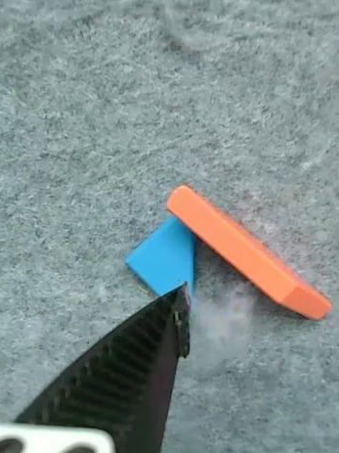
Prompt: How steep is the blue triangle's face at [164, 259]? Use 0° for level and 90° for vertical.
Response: 3°

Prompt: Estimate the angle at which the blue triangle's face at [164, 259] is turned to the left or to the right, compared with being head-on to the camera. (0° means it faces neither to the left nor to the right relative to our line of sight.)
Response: 11° left

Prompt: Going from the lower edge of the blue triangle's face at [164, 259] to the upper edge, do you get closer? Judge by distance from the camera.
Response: Yes

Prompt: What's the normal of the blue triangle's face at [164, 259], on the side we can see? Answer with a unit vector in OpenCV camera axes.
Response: [-0.17, 0.23, -0.96]

